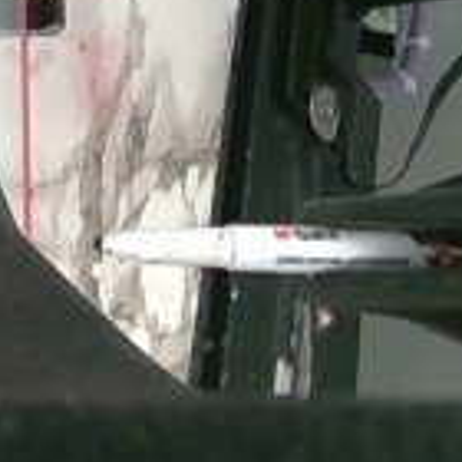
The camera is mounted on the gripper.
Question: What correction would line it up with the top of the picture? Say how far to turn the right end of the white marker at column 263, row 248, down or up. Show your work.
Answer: Ends: right column 430, row 250; left column 103, row 246
Result: Turn it 1 deg up.

